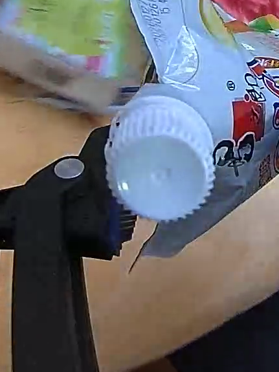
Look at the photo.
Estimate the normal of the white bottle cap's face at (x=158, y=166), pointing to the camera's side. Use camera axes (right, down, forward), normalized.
x=-0.09, y=0.60, z=-0.80

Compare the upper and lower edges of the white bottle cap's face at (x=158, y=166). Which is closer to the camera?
Upper.

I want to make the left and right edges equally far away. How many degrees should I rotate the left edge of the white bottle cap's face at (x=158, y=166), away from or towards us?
Turn it 4 deg towards us.

